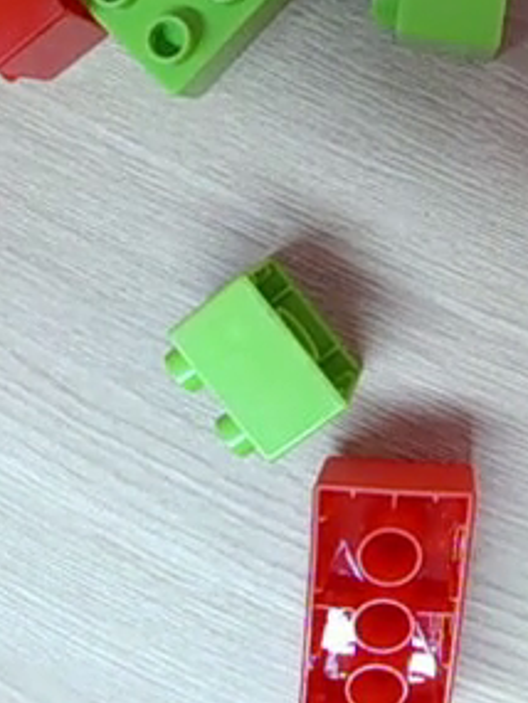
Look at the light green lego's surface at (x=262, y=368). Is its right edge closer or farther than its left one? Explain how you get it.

Normal (right, down, forward): (-0.16, 0.17, -0.97)
Result: Closer.

